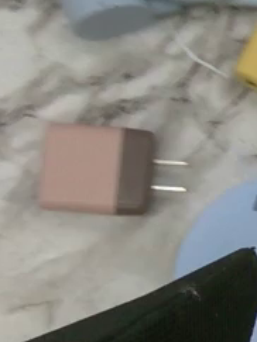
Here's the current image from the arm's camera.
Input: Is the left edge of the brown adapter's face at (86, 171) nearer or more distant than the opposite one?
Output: More distant
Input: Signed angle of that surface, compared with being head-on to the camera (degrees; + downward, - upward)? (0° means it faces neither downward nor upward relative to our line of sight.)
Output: -6
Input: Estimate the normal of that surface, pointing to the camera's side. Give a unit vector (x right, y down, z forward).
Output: (-0.14, -0.10, -0.98)
